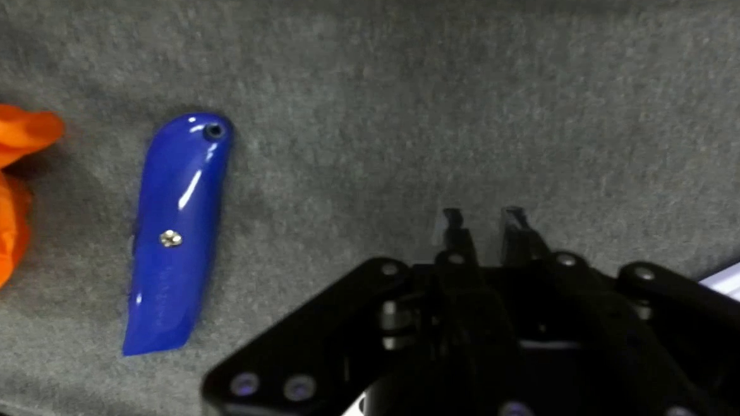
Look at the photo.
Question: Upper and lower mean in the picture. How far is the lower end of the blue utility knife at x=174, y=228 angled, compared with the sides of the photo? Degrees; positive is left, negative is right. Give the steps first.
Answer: Ends: lower x=160, y=355; upper x=188, y=108
Result: 6

